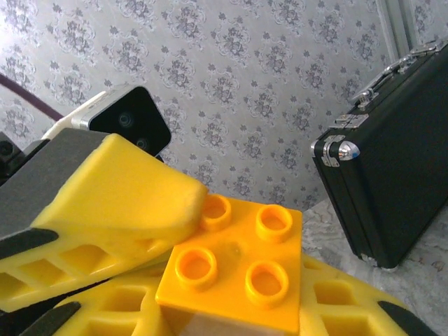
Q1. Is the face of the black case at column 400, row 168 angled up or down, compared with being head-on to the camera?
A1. Down.

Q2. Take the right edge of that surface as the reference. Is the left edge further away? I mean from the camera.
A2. No.

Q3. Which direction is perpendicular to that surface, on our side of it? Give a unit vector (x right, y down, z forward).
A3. [0.47, 0.13, -0.87]

